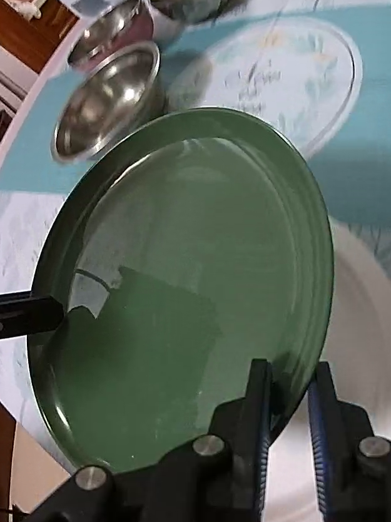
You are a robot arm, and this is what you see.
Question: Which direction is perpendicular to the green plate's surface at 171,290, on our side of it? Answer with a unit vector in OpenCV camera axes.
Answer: [-0.63, -0.22, -0.74]

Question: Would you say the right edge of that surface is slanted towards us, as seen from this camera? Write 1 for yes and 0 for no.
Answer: 1

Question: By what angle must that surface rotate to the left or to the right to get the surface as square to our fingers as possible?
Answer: Turn it 29 degrees to the right

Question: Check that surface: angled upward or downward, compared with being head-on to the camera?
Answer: Upward

